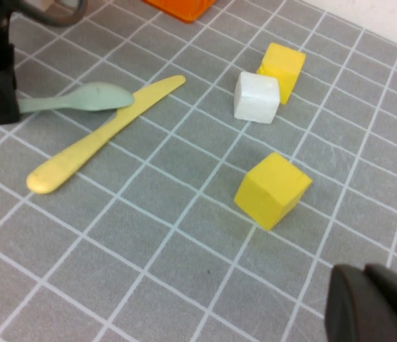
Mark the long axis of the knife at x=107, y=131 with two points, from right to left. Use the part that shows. x=180, y=71 and x=32, y=192
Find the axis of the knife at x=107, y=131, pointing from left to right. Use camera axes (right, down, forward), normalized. (0.50, -0.58, 0.64)
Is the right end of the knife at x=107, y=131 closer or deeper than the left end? Deeper
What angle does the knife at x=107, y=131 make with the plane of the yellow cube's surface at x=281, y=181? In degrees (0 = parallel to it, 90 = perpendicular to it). 5 degrees
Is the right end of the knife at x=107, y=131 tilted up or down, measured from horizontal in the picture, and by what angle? 39 degrees up
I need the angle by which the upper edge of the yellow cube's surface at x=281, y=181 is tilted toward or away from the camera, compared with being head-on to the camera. 37 degrees away from the camera
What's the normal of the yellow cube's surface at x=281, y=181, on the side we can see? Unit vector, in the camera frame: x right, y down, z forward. (0.18, -0.58, -0.79)
